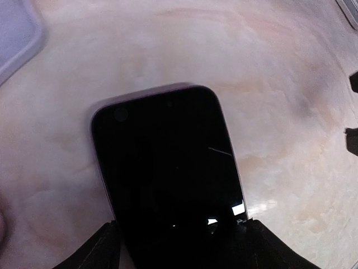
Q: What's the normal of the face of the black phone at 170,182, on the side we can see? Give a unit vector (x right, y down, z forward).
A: [0.20, -0.12, -0.97]
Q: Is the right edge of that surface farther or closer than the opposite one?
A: Farther.
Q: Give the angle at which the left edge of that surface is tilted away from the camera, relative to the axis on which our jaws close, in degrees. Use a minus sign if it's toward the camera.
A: -12
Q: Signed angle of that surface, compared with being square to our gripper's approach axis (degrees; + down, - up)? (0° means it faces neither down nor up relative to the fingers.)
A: -33
